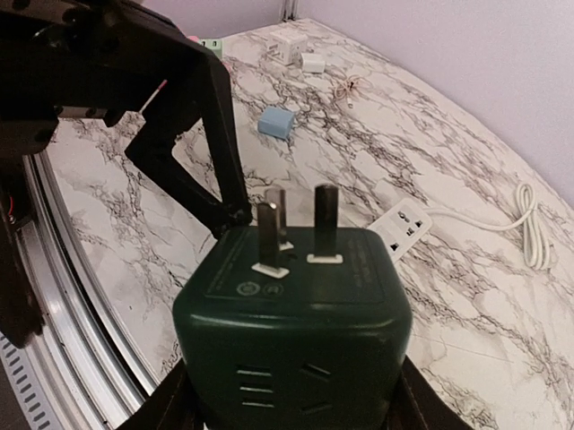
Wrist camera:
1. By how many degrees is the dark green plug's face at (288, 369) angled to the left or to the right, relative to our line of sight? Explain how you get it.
Normal (right, down, forward): (-0.08, 0.31, -0.95)
Result: to the left by 7 degrees
